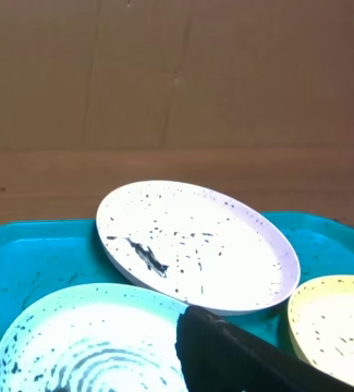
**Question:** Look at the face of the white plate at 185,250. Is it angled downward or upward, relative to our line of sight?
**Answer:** Up.

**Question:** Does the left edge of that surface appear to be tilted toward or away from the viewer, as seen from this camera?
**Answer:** Toward.

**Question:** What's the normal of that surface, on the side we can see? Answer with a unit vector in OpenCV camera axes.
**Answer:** (0.26, -0.80, -0.54)

